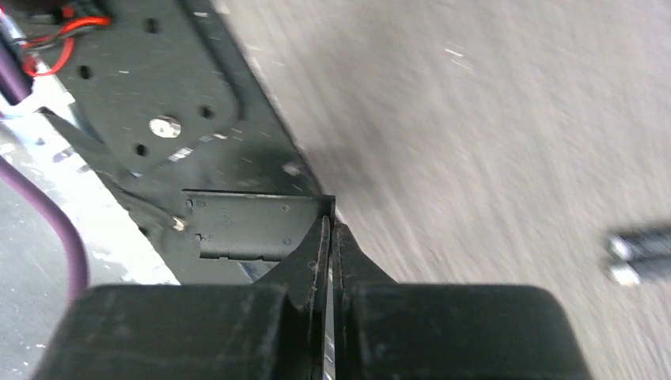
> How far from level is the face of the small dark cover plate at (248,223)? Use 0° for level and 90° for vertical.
6 deg
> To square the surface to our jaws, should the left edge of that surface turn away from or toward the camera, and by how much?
turn it 1 deg toward the camera
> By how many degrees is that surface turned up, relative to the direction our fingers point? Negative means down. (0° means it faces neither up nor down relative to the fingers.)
35
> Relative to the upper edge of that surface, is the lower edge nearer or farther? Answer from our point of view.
farther
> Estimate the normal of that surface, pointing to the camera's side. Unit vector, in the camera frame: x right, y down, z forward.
x=-0.03, y=0.27, z=-0.96
